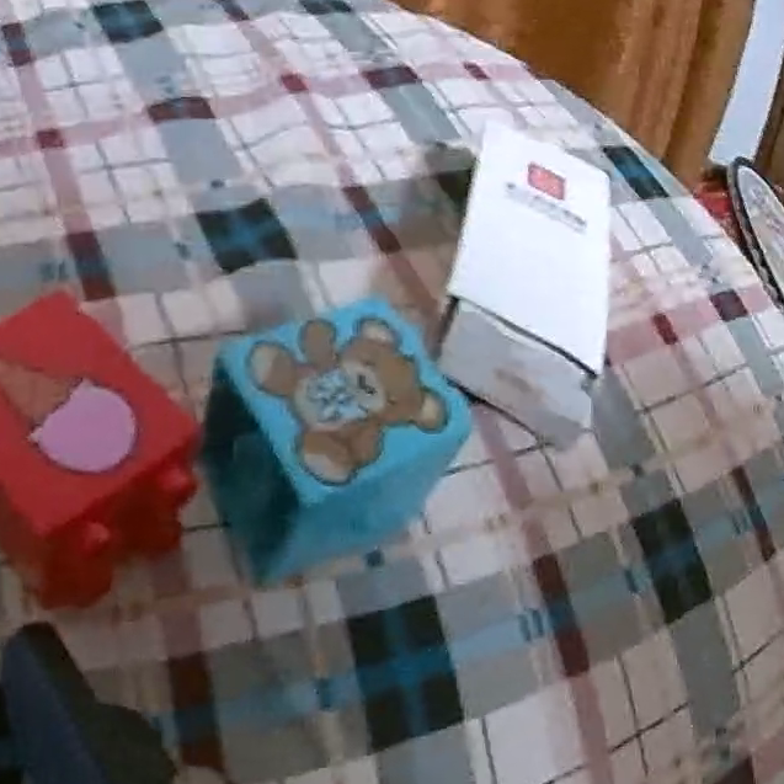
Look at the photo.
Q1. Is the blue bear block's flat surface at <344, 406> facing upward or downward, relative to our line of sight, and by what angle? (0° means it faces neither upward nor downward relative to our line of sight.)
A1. 37° upward

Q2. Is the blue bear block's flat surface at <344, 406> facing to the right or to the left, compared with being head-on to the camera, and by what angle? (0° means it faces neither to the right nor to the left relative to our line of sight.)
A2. 21° to the right

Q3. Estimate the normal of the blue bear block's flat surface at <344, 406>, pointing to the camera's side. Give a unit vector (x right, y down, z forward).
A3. x=0.34, y=-0.59, z=-0.73

